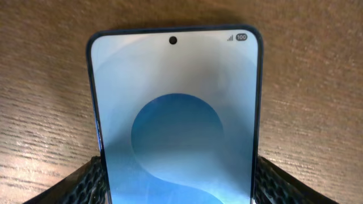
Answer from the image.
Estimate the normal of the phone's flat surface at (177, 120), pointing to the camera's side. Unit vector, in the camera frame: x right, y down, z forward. x=0.01, y=0.30, z=-0.95
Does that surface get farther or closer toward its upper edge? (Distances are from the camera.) closer
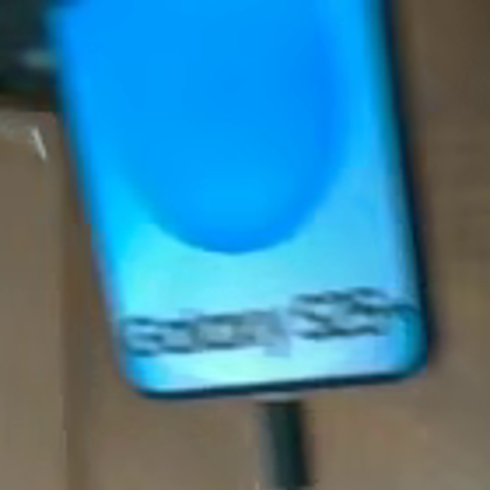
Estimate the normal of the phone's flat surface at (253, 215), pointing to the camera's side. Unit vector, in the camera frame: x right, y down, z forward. x=-0.56, y=0.05, z=-0.82
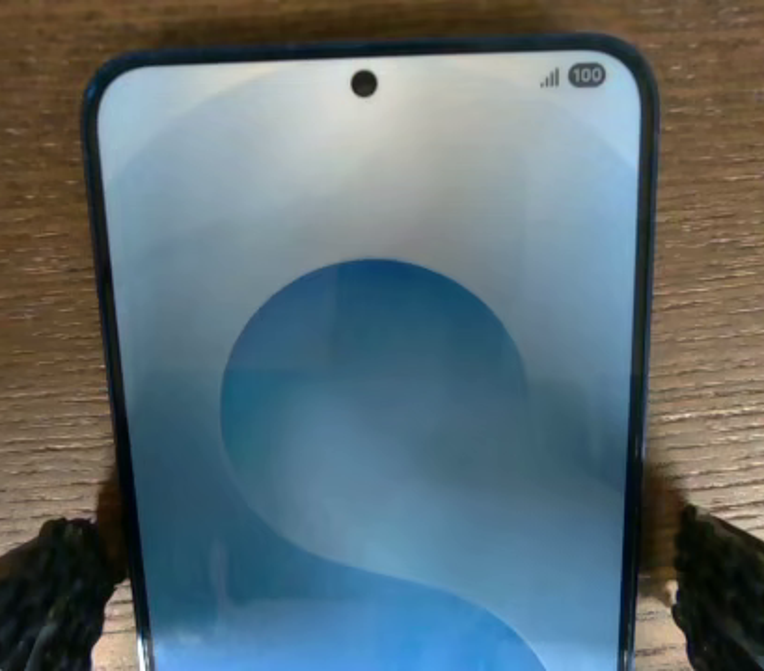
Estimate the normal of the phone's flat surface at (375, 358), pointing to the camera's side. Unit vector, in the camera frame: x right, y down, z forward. x=-0.04, y=0.17, z=-0.99
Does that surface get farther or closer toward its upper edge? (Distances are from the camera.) closer
